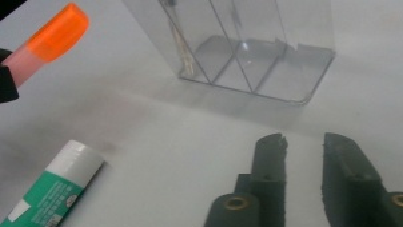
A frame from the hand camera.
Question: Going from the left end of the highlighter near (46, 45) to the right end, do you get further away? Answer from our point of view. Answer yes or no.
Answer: no

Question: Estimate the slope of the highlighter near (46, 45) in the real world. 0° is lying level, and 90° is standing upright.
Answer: 11 deg

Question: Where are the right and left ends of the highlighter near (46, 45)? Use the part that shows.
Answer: (84, 13) and (5, 80)

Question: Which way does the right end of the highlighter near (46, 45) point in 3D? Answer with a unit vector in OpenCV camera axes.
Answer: x=0.76, y=-0.63, z=-0.18

